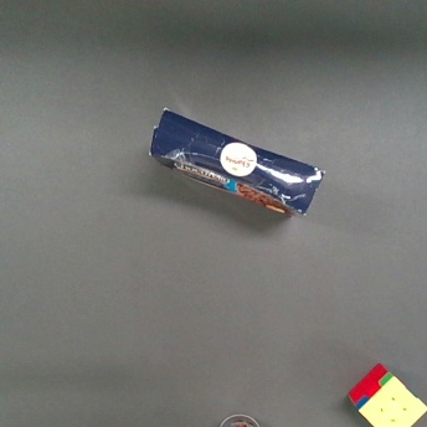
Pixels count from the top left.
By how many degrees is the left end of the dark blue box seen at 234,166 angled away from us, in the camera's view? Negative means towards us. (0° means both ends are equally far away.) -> 5
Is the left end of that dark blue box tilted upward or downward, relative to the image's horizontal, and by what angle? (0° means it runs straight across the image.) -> up by 22 degrees
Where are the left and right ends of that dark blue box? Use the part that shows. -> 153,134 and 313,198
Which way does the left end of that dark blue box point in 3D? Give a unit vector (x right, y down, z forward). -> x=-0.93, y=-0.36, z=0.08
